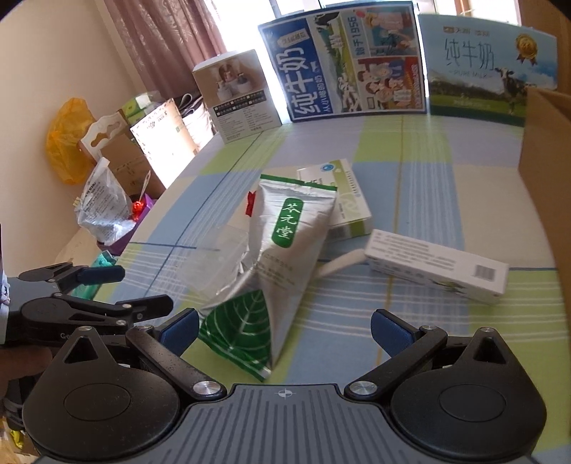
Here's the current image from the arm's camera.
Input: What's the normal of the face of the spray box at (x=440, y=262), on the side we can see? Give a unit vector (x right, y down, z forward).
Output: [-0.41, -0.52, -0.75]
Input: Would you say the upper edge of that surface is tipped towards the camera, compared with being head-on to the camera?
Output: no
